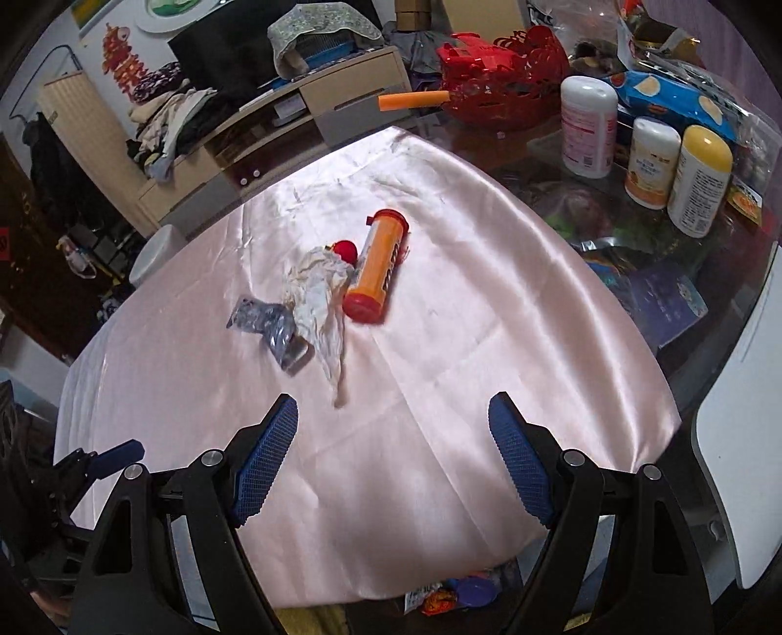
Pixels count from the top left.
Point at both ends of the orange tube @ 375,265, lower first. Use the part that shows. 357,321 and 393,209
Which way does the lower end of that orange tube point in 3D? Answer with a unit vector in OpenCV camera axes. x=-0.21, y=0.85, z=-0.49
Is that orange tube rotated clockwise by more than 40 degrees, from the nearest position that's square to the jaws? No.
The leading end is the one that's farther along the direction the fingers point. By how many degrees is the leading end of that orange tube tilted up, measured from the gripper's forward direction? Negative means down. 46
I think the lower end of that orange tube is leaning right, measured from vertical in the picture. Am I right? No.
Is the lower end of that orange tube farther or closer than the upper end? Closer.
